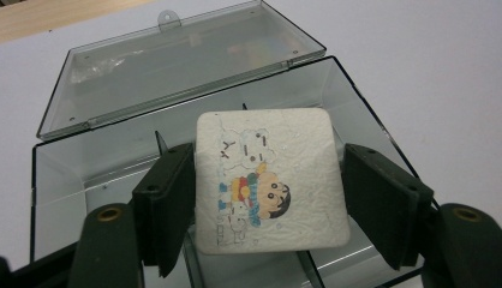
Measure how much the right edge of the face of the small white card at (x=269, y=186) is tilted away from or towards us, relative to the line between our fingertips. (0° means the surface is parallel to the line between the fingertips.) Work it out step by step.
Normal (right, down, forward): x=-0.01, y=-0.29, z=-0.96
Line between the fingertips: x=1.00, y=0.01, z=0.01
Result: Towards by 1°
